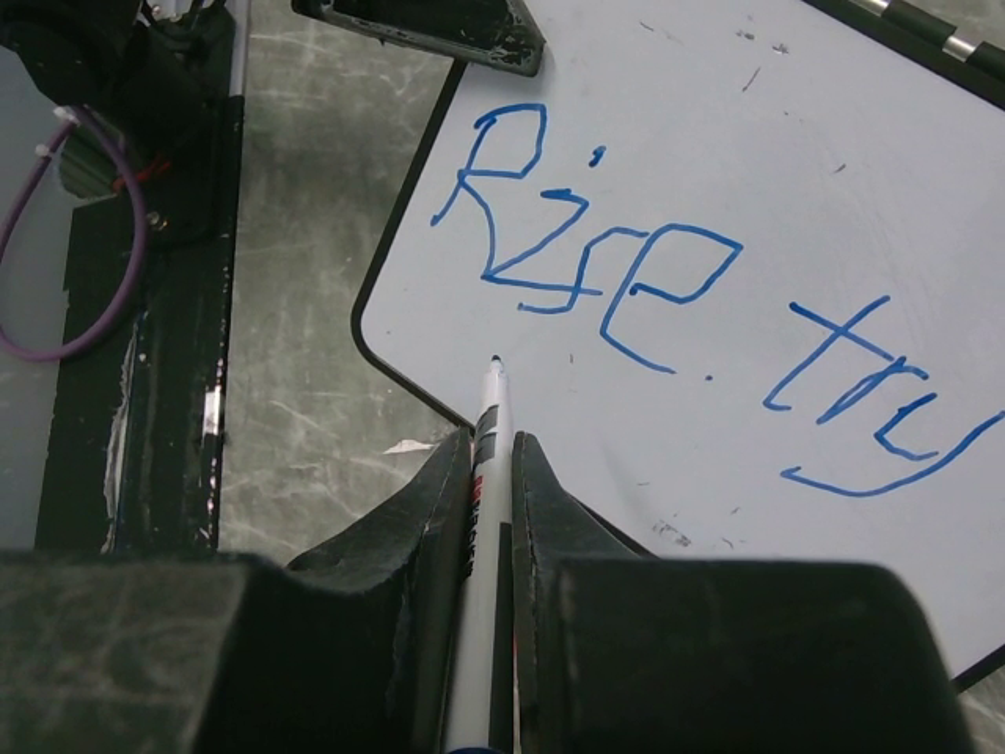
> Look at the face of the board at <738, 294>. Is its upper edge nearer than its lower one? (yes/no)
yes
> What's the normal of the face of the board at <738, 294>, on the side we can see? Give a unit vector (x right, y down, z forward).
x=-0.37, y=0.30, z=-0.88
